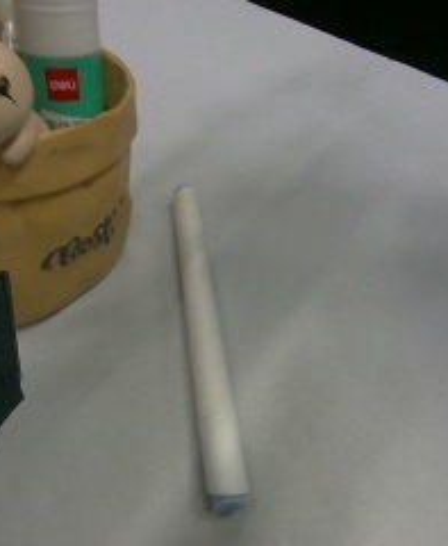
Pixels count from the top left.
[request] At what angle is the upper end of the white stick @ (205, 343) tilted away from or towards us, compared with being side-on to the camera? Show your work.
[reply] Ends: upper (182, 187); lower (230, 513)
Axis, lower to upper (right, down, forward): x=-0.15, y=-0.75, z=0.65
Result: 36° away.
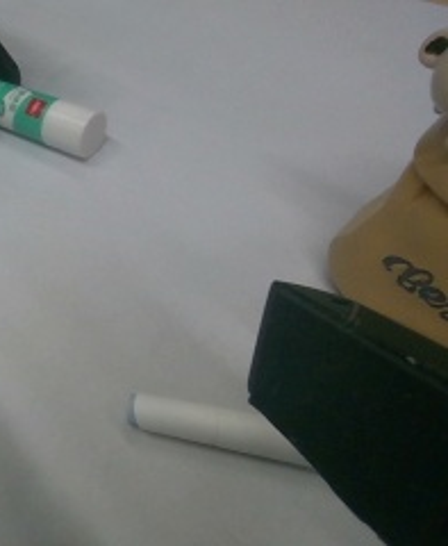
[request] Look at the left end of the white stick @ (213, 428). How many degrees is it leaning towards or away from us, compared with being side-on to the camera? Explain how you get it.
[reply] Ends: left (129, 407); right (312, 452)
Axis, right to left (right, down, forward): x=-0.98, y=-0.17, z=-0.13
Result: 9° towards.
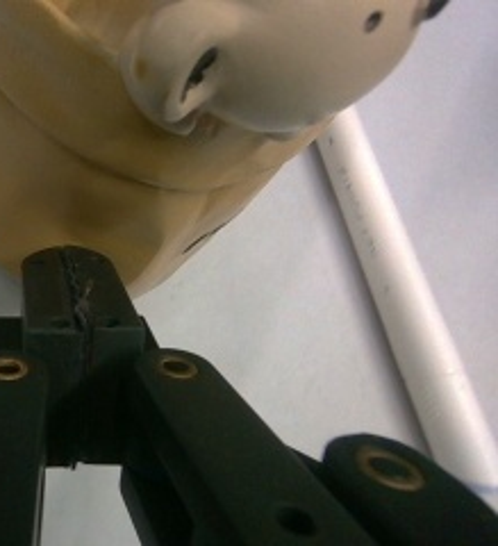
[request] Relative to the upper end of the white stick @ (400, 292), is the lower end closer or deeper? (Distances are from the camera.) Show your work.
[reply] Ends: lower (486, 503); upper (331, 116)
Axis, upper to lower (right, down, forward): x=0.24, y=0.94, z=-0.25
Result: Closer.
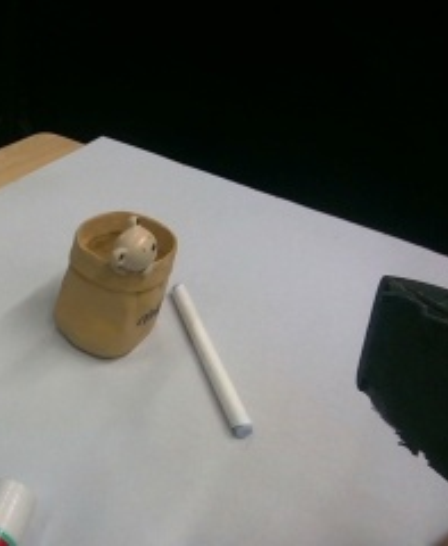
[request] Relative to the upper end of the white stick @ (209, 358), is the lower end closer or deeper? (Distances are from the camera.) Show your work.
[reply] Ends: lower (246, 437); upper (174, 286)
Axis, upper to lower (right, down, forward): x=0.36, y=0.60, z=-0.72
Result: Closer.
